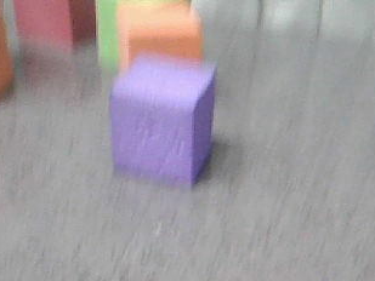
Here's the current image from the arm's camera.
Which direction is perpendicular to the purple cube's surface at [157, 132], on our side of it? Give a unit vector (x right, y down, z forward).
(-0.29, 0.45, -0.85)
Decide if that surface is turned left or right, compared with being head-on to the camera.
left
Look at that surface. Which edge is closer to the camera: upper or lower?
upper
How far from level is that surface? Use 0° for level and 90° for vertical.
89 degrees
